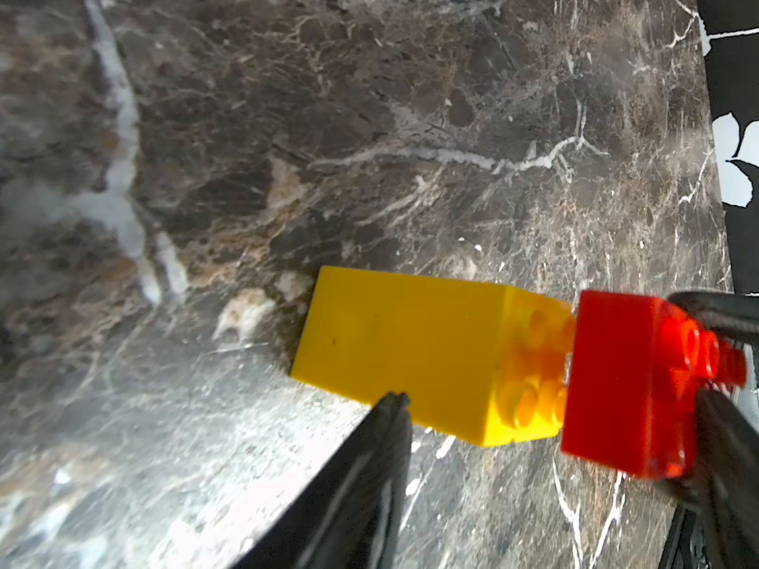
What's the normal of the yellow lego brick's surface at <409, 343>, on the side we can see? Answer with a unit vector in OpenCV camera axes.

[-0.76, -0.17, -0.63]

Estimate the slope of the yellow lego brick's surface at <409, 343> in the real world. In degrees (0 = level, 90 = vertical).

89 deg

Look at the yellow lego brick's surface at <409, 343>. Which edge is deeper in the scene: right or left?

The left edge

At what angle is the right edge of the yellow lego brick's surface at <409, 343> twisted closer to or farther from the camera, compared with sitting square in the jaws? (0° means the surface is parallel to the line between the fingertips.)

31 deg closer to the camera

